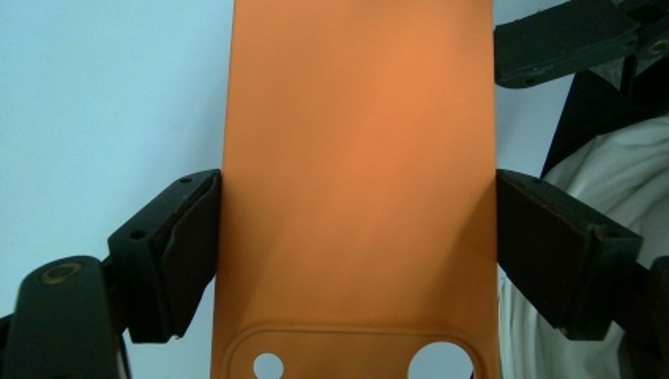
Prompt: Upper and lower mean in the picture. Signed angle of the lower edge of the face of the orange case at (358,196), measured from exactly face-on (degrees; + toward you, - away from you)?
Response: 5

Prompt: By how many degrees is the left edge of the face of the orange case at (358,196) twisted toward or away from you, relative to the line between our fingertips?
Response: 1 degree toward me

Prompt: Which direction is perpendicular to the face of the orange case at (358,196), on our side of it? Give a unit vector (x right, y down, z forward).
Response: (0.02, -0.11, -0.99)

